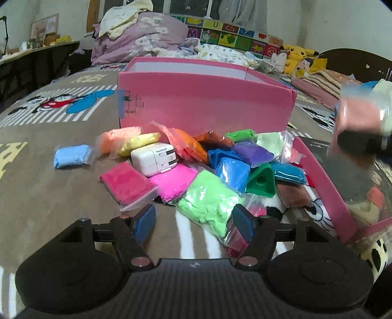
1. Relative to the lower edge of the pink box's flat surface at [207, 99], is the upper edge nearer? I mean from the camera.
yes
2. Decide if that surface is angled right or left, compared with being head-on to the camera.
right
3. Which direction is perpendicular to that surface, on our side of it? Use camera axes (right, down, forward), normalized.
(0.20, 0.58, -0.79)
